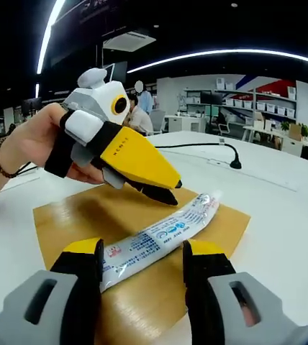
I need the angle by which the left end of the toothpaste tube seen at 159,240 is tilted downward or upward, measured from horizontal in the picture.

Downward by 34°.

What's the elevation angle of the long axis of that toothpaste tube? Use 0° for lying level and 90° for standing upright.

2°.

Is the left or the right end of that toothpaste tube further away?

The right end.

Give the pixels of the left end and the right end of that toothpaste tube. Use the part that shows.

93,278 and 220,193

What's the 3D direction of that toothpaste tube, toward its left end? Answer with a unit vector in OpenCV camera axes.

(-0.75, 0.29, -0.59)

